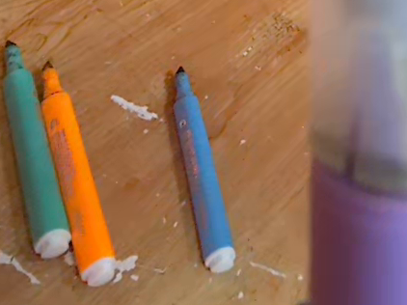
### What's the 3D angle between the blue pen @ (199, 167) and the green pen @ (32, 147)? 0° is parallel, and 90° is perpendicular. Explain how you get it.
Ends: upper (177, 67); lower (223, 272)
Axis, lower to upper (right, down, forward): (-0.22, -0.80, 0.55)
Other ends: upper (10, 41); lower (55, 257)
Other axis, lower to upper: (-0.35, -0.80, 0.49)
Result: 8°

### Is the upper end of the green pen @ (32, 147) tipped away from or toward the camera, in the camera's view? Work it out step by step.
Ends: upper (10, 41); lower (55, 257)
Axis, lower to upper (right, down, forward): (-0.35, -0.80, 0.49)
Result: Away from the camera

